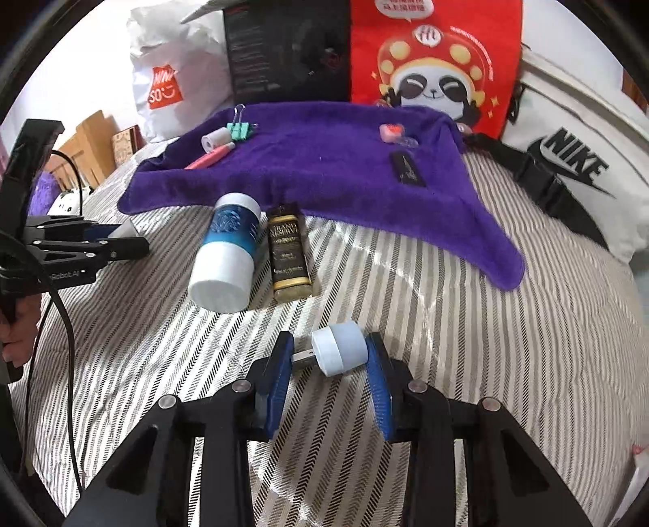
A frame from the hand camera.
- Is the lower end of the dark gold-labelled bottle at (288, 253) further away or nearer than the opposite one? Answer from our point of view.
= nearer
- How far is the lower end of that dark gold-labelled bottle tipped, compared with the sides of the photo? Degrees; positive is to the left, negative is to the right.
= -9
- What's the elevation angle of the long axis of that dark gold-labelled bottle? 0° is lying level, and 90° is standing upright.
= 2 deg
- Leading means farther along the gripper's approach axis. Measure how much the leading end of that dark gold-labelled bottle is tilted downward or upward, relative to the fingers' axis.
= 40 deg upward
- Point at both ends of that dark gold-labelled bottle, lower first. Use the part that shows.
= (295, 299) and (281, 206)
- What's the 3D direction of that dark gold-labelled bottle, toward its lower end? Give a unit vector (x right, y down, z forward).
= (0.21, 0.77, -0.61)
